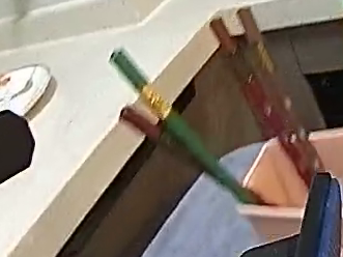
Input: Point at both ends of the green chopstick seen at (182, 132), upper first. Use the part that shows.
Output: (113, 52) and (254, 209)
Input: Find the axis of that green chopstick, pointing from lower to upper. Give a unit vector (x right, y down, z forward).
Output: [-0.64, -0.71, -0.29]
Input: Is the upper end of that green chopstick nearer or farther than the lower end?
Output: Nearer.
